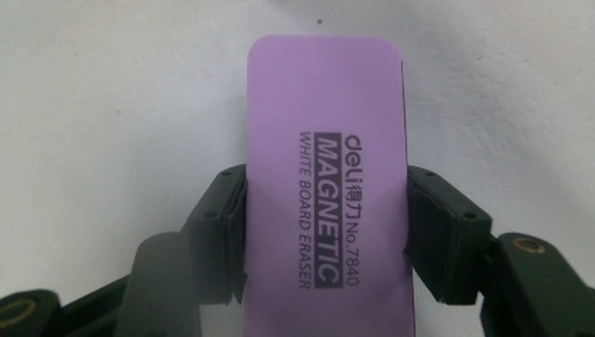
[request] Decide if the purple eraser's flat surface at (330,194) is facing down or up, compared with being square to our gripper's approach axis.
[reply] Up
